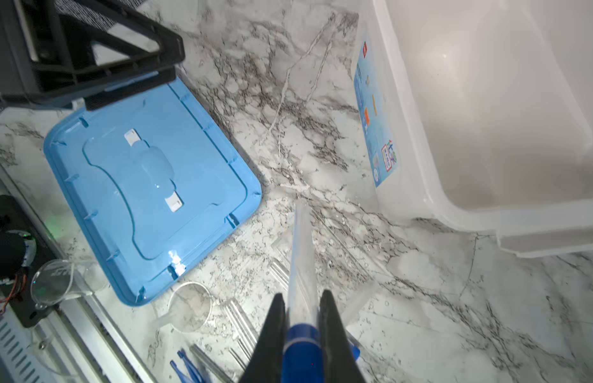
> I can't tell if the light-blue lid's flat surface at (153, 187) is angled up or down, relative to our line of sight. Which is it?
Up.
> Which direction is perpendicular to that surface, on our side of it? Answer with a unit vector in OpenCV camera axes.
x=-0.02, y=-0.24, z=-0.97
